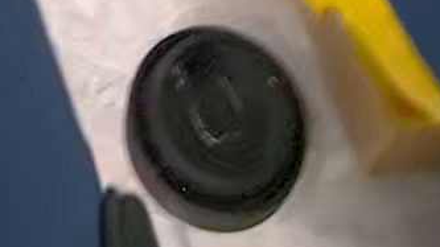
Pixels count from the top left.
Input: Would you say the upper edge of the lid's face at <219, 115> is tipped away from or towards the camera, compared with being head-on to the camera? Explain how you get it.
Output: Normal (right, down, forward): (0.16, -0.30, -0.94)
Result: away
